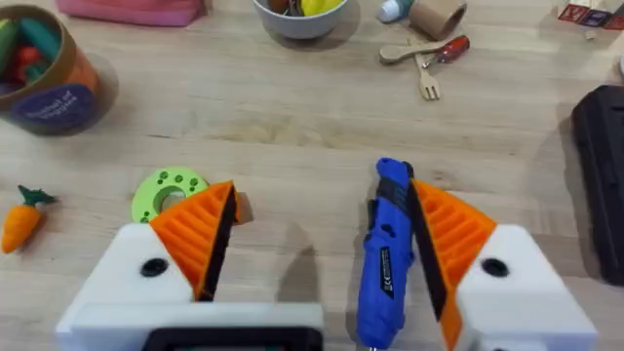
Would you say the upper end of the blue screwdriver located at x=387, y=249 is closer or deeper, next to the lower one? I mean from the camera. Deeper.
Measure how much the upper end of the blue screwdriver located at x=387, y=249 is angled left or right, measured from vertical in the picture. 5 degrees right.
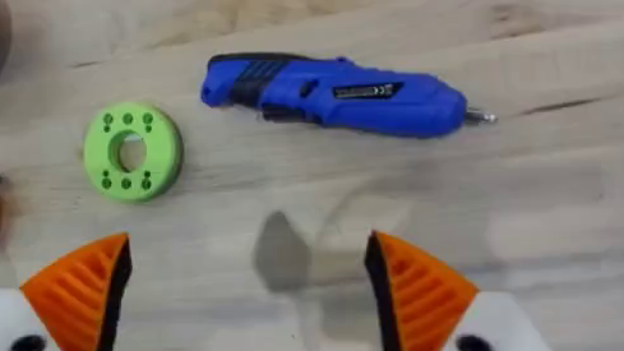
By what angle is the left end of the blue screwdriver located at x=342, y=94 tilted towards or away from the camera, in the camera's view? 7 degrees away from the camera.
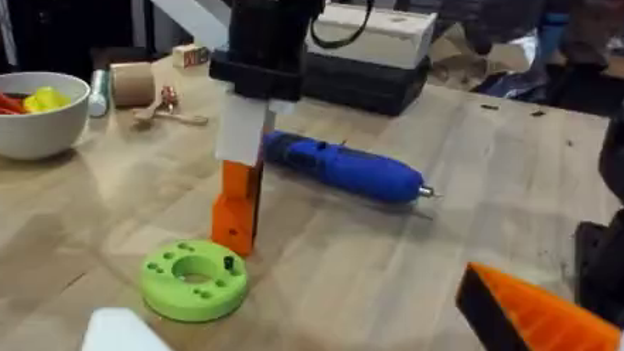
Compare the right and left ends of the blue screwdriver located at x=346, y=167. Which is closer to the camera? The right end.
